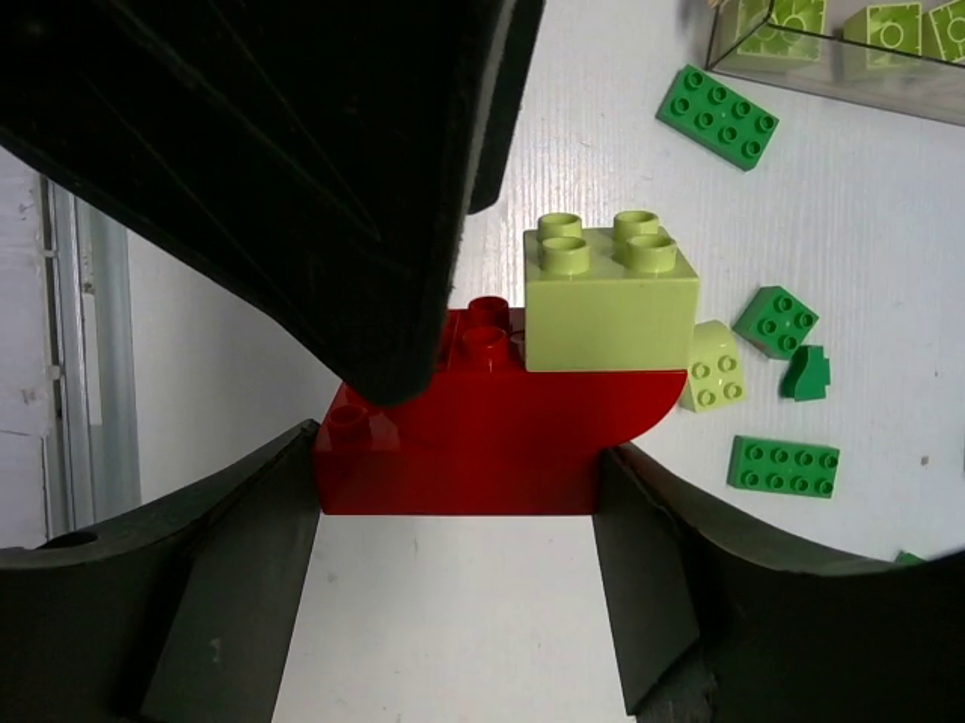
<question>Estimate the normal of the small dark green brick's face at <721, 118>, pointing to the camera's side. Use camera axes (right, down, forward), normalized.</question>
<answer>(0.05, 0.08, -1.00)</answer>
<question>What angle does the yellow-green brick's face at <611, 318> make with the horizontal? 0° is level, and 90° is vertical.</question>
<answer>26°</answer>
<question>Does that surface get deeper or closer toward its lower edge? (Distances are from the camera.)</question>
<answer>deeper</answer>
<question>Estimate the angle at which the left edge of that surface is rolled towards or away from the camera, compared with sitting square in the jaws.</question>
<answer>away from the camera by 2°</answer>
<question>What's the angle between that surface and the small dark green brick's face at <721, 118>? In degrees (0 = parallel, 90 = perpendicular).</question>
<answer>25°</answer>
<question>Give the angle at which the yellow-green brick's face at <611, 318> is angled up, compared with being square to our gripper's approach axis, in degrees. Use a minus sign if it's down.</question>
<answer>21</answer>
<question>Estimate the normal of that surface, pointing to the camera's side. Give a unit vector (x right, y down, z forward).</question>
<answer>(-0.04, 0.49, -0.87)</answer>
